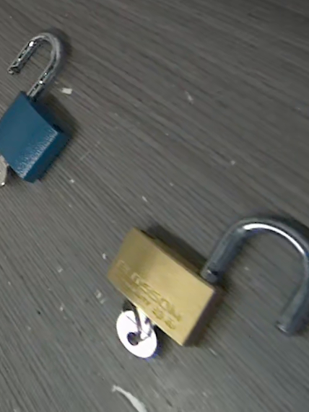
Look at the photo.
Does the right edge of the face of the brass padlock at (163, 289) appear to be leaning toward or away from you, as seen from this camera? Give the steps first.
Normal (right, down, forward): [-0.51, -0.11, -0.85]
Result: toward me
